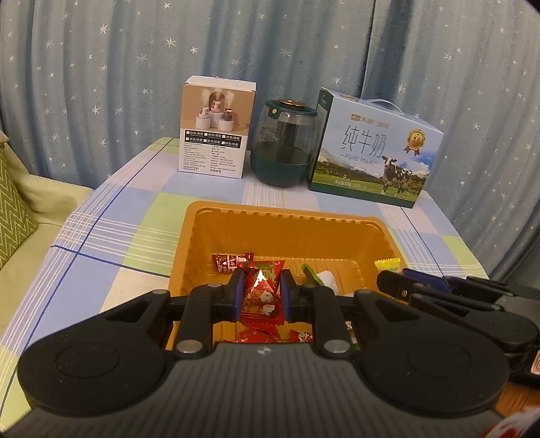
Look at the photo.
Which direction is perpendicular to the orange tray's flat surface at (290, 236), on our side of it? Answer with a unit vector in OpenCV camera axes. [0.11, 0.45, -0.89]
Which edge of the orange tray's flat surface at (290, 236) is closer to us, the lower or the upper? The upper edge.
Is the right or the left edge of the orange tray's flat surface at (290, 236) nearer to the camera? The left edge.
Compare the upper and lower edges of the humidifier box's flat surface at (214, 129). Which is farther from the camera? The lower edge.
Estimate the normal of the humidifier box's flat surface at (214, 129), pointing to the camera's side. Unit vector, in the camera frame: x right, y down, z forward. [0.05, 0.59, -0.81]
